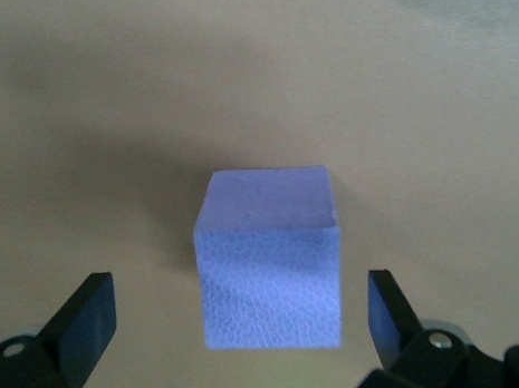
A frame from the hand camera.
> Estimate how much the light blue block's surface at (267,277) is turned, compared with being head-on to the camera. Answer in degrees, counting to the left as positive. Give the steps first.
Normal (right, down, forward): x=-0.05, y=0.41, z=-0.91
Result: 2
